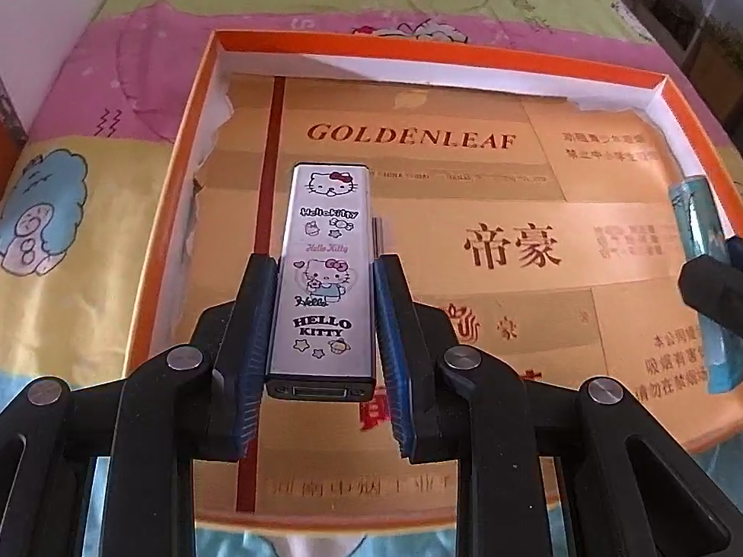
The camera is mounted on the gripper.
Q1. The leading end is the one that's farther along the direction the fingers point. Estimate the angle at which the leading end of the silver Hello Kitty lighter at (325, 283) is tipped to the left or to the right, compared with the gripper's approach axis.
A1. 3 degrees right

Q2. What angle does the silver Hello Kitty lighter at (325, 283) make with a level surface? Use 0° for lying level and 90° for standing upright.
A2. 7 degrees

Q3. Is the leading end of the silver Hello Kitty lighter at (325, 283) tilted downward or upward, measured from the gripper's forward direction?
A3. Up

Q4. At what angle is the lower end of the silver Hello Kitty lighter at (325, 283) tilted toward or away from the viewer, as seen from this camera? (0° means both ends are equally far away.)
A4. 36 degrees toward

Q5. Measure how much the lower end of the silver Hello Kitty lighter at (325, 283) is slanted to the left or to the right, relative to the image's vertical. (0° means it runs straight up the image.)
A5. 3 degrees left

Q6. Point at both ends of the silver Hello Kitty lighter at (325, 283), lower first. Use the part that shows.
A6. (320, 402) and (331, 162)

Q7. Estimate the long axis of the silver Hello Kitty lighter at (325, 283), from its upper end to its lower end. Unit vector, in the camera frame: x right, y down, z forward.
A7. [0.03, 0.82, -0.56]

